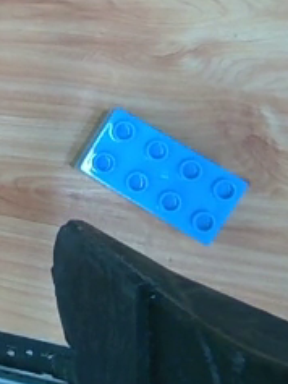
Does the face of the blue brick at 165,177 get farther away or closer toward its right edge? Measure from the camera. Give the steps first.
Normal (right, down, forward): (0.16, 0.09, -0.98)
Result: Farther away.
